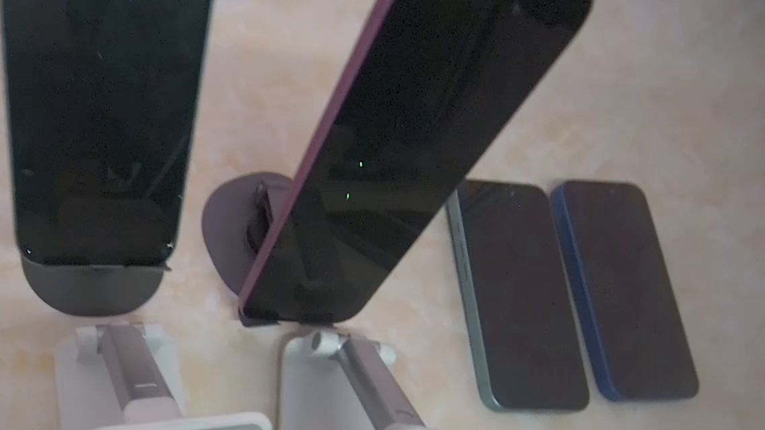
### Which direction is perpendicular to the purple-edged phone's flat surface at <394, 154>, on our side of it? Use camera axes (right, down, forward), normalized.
x=0.38, y=0.63, z=-0.67

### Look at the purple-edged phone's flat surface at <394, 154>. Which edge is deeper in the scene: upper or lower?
Lower.

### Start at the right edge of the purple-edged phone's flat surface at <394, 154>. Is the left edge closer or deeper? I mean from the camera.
Closer.

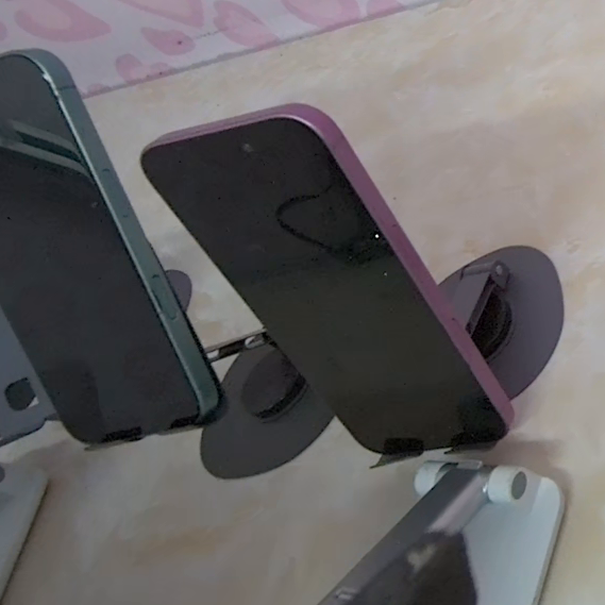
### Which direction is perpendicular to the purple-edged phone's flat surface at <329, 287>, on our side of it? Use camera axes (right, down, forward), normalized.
x=-0.50, y=0.65, z=-0.57

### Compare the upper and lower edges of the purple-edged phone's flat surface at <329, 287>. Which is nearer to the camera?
Upper.

